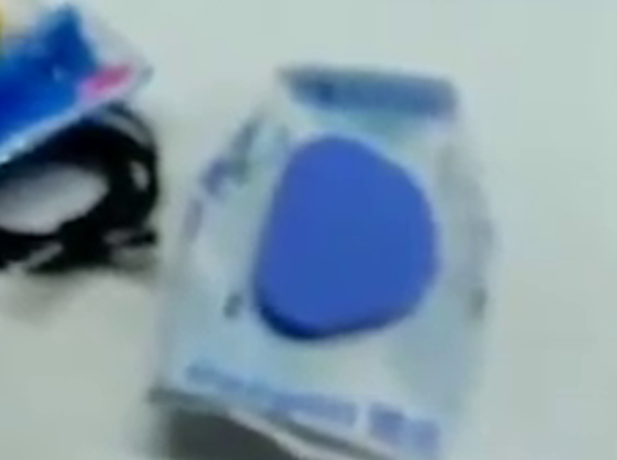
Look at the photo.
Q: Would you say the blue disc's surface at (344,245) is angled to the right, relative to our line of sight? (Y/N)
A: Y
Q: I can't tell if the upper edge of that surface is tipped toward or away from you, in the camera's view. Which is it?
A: Away
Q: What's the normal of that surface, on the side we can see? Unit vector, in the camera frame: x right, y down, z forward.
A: [0.07, -0.67, -0.74]
